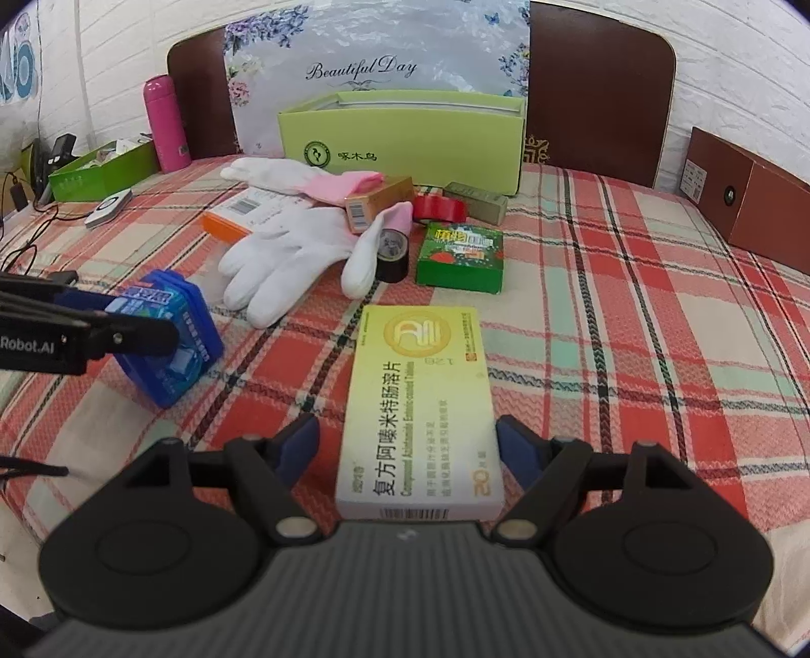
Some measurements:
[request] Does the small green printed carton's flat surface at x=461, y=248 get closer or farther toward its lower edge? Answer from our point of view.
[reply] closer
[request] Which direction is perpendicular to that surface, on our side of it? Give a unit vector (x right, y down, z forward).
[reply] (0.01, -0.72, -0.70)
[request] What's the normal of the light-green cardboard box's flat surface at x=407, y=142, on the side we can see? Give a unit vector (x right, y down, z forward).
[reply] (-0.29, 0.68, -0.68)
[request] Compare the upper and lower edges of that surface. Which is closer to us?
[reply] upper
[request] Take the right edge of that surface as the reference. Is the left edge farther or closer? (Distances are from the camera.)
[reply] farther
